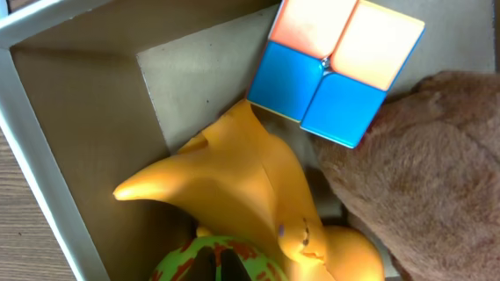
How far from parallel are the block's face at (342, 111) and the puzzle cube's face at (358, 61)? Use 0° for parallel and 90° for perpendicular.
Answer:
2 deg
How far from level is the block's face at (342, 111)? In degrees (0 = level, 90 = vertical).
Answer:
5 deg
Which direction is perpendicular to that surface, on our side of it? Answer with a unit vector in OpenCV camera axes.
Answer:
(-0.09, 0.17, -0.98)
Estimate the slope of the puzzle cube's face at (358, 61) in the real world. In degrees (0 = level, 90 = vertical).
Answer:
4 deg
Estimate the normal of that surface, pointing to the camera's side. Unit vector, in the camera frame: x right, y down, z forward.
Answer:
(-0.06, 0.18, -0.98)
